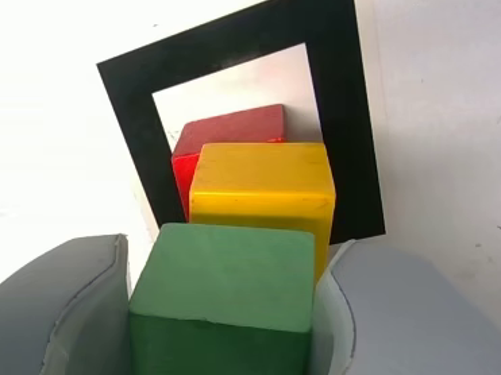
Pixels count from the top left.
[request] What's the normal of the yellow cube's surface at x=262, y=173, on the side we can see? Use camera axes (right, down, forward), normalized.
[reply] x=-0.02, y=-0.89, z=-0.45
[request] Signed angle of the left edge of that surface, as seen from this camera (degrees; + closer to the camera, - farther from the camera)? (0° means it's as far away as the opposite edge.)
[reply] -2
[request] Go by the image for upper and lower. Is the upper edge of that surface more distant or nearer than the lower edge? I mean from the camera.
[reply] more distant
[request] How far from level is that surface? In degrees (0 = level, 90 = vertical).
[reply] 88°
